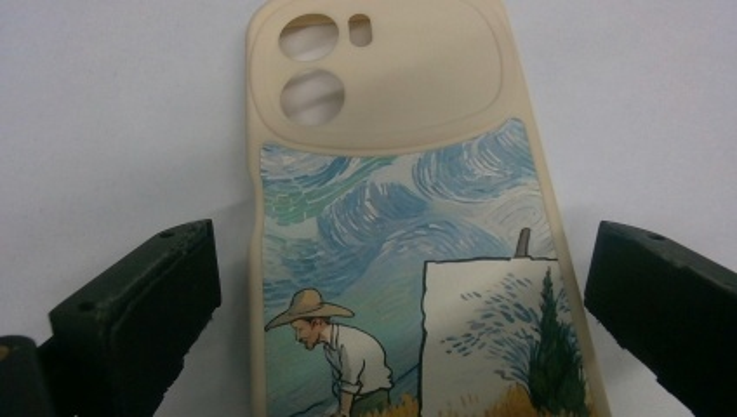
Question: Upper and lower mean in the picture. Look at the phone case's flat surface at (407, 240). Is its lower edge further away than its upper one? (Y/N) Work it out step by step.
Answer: Normal (right, down, forward): (-0.04, -0.32, -0.95)
Result: N

